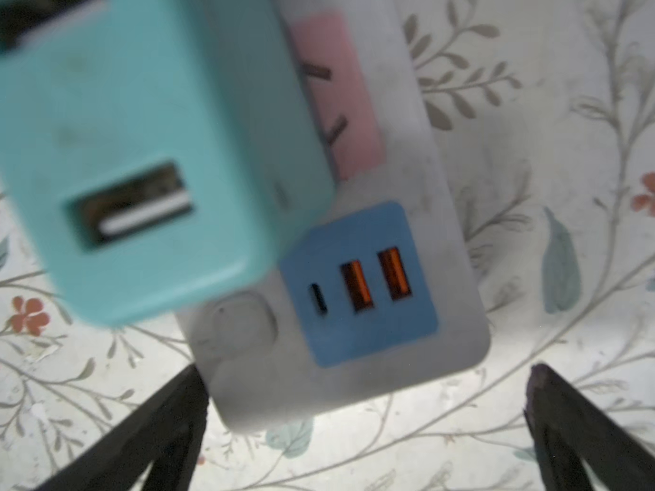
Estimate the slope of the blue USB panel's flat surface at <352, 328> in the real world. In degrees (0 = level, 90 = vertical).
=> 2 deg
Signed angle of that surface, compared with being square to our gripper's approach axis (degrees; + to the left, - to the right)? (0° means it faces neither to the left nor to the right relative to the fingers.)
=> 2
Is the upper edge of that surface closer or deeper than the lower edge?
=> Closer
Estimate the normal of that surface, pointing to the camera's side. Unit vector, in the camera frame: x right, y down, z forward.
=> (-0.15, 0.28, -0.95)
